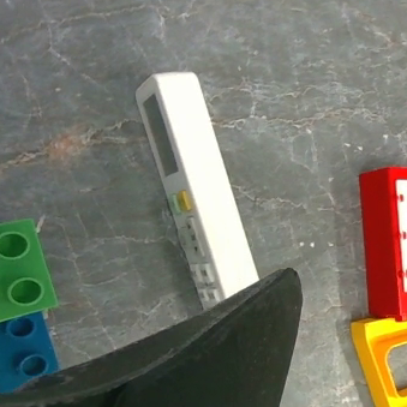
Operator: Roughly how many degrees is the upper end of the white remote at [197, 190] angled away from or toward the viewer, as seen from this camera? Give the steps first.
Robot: Ends: upper [163, 73]; lower [230, 300]
Axis, lower to upper (right, down, forward): (-0.25, -0.97, 0.02)
Result: Away by 3°
